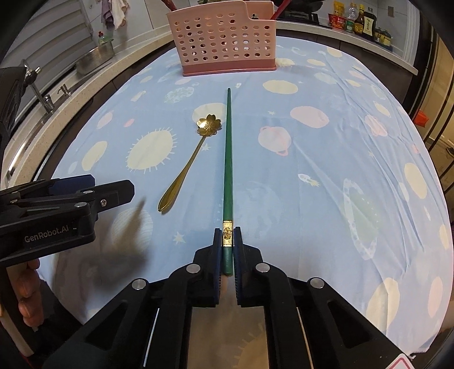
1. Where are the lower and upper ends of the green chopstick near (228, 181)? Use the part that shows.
(227, 275) and (229, 88)
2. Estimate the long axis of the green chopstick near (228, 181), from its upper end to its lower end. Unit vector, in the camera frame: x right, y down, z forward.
x=-0.01, y=0.84, z=-0.54
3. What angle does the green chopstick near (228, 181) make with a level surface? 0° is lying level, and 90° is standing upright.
1 degree.
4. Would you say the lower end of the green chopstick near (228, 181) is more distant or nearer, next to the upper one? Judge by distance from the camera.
Nearer.
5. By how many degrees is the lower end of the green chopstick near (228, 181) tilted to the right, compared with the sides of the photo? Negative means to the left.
0
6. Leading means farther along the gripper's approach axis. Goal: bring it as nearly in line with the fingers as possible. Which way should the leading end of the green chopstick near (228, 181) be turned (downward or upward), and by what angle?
Turn it 45 degrees down.
